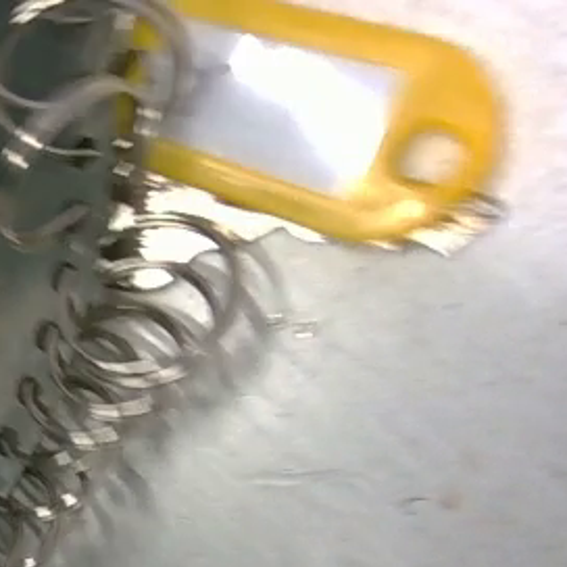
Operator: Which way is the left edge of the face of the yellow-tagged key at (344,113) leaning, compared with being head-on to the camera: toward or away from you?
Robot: away
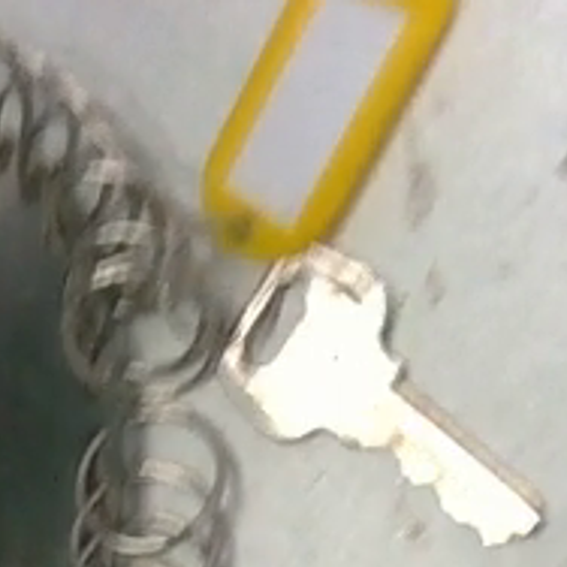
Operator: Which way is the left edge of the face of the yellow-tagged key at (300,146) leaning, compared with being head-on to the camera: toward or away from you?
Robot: away
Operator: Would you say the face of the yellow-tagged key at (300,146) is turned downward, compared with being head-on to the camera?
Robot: no
